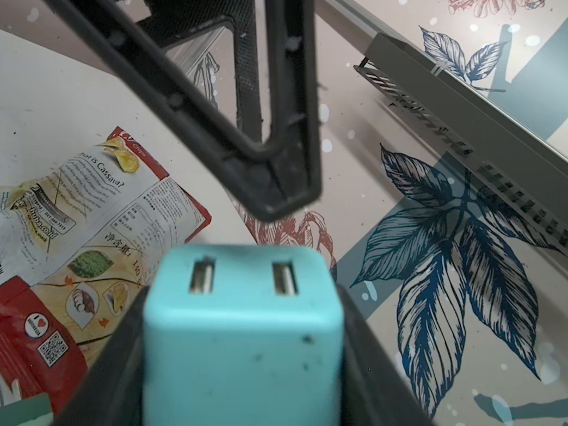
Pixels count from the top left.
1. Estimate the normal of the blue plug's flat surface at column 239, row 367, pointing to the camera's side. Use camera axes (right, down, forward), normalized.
[0.12, 0.34, -0.93]
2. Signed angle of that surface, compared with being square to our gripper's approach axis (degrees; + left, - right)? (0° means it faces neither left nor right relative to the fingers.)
0
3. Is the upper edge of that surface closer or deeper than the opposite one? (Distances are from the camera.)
closer
